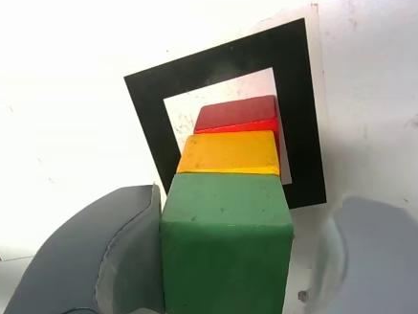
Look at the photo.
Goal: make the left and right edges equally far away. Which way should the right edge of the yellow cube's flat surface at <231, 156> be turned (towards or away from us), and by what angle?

turn it 4° away from us

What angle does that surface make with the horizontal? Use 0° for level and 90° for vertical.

90°

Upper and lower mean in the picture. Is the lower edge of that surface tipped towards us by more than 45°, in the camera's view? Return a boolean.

true

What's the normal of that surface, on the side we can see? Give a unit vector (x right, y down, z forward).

(-0.05, -0.92, -0.40)

